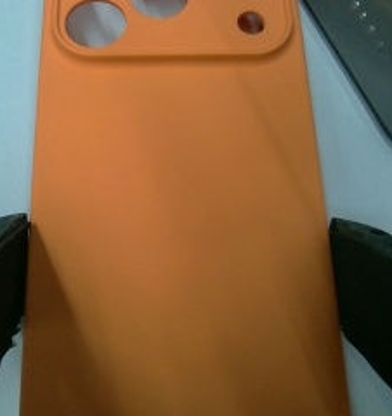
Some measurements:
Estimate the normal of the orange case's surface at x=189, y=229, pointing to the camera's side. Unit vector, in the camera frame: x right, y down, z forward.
[0.14, -0.24, -0.96]

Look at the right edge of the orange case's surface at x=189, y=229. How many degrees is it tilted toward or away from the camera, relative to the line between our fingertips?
1° toward the camera

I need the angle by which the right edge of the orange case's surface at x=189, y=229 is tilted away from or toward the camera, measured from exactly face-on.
7° away from the camera

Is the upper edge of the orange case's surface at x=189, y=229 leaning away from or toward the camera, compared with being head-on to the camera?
away from the camera

